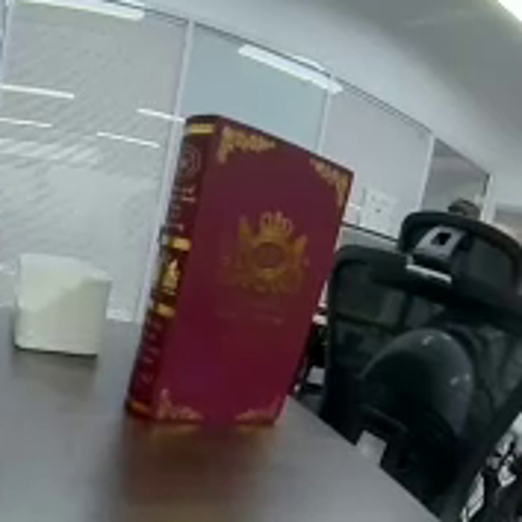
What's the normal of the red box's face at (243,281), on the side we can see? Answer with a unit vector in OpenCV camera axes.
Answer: [0.62, 0.16, -0.77]
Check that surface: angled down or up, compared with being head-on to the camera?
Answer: down
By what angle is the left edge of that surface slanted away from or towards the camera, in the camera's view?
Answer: 37 deg towards the camera
